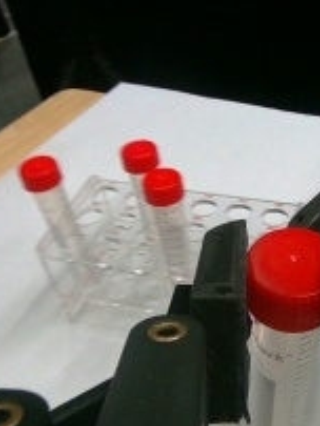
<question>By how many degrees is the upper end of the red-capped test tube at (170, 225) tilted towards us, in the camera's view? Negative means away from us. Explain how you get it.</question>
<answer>Ends: upper (158, 167); lower (182, 282)
Axis, lower to upper (right, down, forward): [-0.16, -0.74, -0.66]
Result: 44</answer>
